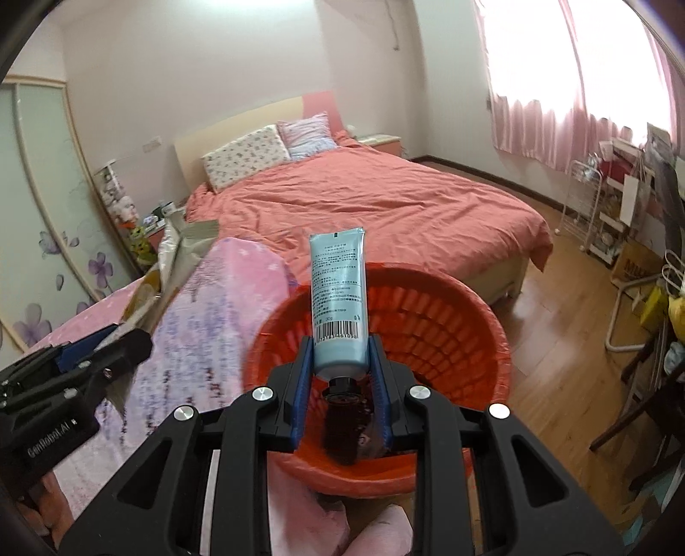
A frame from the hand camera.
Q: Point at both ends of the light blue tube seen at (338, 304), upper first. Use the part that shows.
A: (338, 227) and (338, 380)
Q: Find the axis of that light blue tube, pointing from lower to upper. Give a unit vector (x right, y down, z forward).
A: x=0.00, y=-0.77, z=0.64
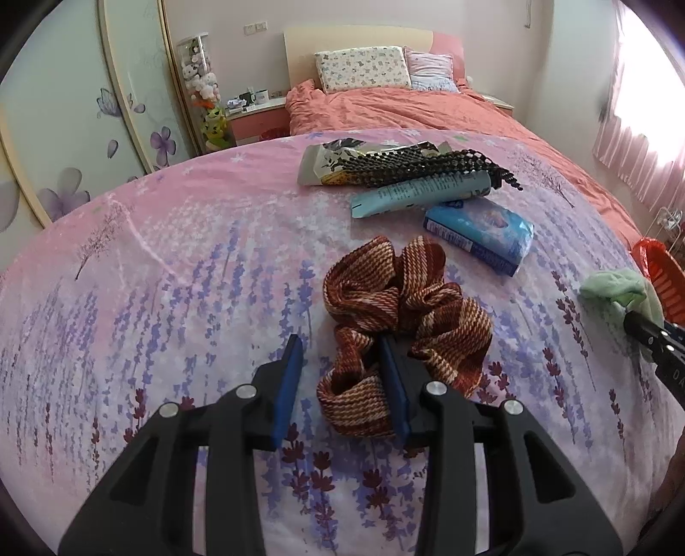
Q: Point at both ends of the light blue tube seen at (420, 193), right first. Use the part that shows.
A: (491, 181) and (349, 208)
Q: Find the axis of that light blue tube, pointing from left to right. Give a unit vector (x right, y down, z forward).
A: x=0.96, y=-0.18, z=-0.23
